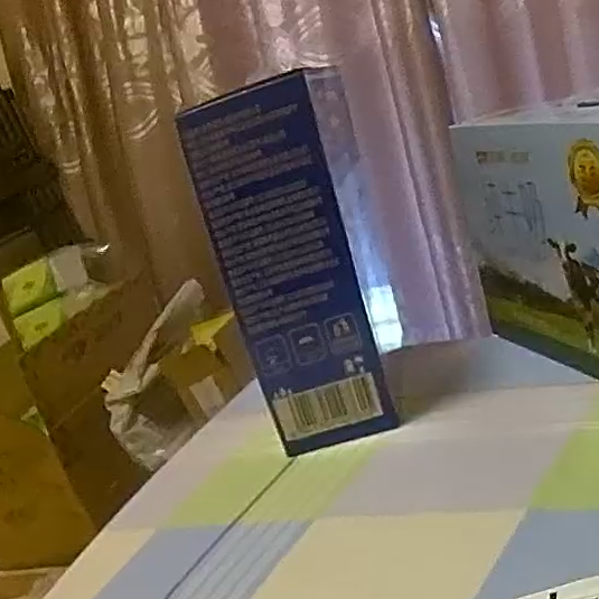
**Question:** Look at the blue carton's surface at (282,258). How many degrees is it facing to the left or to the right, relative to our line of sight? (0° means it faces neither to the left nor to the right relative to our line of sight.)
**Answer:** To the left by 8 degrees.

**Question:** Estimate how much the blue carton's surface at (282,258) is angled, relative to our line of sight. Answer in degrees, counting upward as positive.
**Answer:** -14

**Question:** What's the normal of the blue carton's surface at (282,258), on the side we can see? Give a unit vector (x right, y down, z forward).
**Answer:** x=-0.12, y=0.28, z=-0.95

